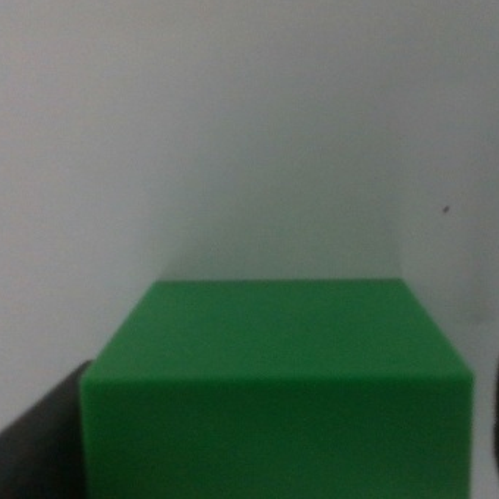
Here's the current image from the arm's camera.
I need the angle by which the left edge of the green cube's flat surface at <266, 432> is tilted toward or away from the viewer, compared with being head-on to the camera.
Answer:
toward the viewer by 2°
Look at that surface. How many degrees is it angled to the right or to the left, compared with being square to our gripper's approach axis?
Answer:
to the right by 5°
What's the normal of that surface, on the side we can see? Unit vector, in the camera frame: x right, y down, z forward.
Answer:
(0.00, 0.03, -1.00)
